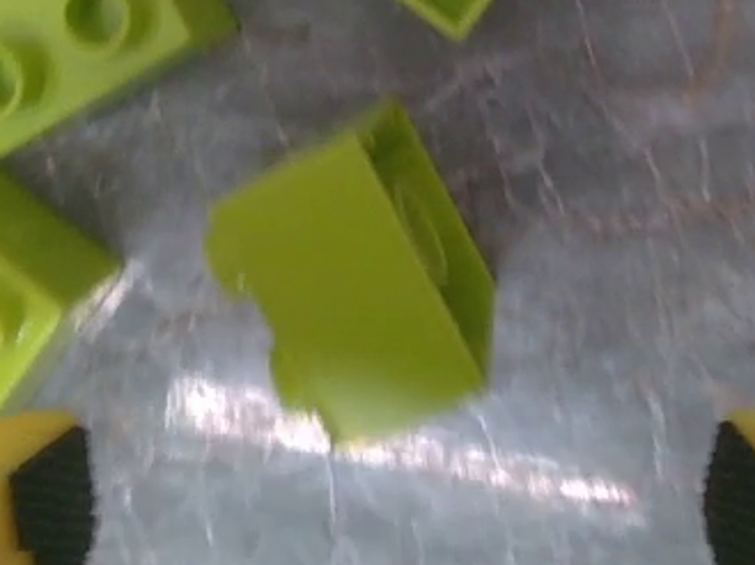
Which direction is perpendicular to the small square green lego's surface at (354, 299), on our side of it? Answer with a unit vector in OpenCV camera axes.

x=-0.15, y=0.35, z=-0.93

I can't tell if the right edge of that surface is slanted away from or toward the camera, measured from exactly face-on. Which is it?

toward the camera

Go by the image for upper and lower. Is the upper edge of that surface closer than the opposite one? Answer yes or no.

yes

